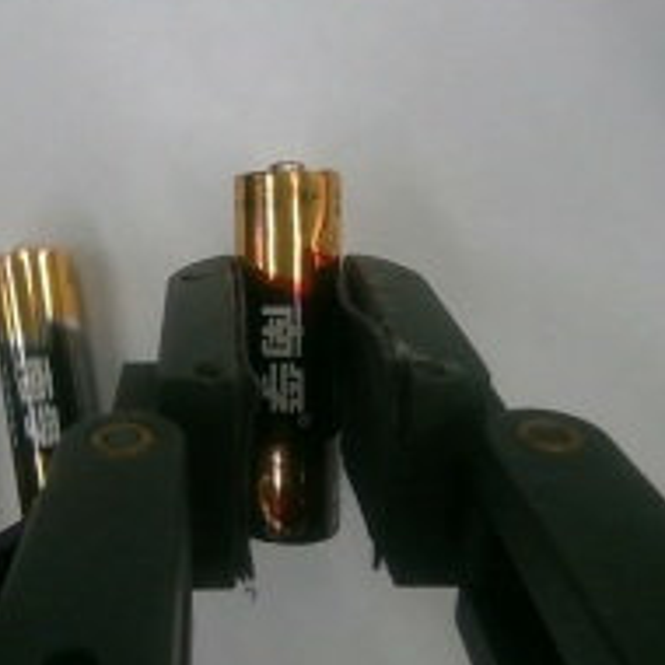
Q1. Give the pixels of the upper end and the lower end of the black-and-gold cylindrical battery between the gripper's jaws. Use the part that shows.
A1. (286, 162) and (298, 540)

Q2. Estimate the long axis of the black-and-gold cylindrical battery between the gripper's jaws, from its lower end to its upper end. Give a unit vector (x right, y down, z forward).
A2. [-0.02, -0.98, -0.19]

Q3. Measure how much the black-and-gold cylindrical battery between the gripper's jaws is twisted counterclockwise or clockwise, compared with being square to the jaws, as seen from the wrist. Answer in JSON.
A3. {"direction": "CCW", "degrees": 3}

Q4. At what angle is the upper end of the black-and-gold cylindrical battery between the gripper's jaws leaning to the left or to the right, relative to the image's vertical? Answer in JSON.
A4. {"direction": "left", "degrees": 2}

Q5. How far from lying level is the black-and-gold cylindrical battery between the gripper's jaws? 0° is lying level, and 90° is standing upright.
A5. 10 degrees.

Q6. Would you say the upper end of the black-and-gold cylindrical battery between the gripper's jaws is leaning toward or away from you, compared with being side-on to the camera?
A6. Toward.

